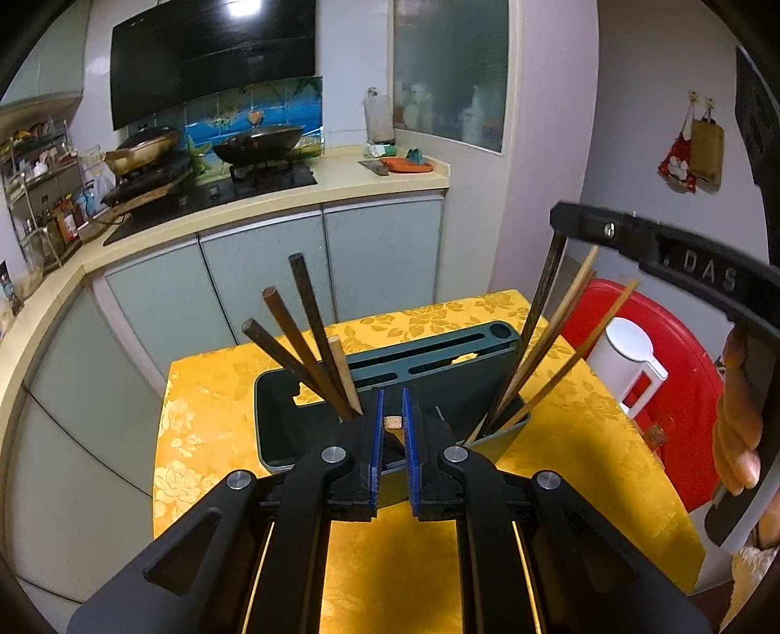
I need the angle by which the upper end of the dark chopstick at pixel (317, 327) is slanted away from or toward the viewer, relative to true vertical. 11° away from the viewer
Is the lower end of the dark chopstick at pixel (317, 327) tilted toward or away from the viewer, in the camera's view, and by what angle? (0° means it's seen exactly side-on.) 33° away from the viewer
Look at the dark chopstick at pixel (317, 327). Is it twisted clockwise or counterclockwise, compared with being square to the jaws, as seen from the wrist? counterclockwise
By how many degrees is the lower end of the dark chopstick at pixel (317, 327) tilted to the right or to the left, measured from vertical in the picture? 18° to the right
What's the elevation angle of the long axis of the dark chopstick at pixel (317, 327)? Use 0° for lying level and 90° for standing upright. 78°
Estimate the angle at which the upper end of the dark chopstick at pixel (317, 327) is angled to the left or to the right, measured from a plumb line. 6° to the left
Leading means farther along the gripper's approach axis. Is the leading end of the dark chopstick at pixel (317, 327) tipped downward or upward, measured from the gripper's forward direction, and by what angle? 72° downward
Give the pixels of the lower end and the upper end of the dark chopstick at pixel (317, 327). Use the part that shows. (343, 401) and (295, 253)
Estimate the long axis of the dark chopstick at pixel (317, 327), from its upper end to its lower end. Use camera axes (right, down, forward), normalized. [0.14, 0.84, 0.53]
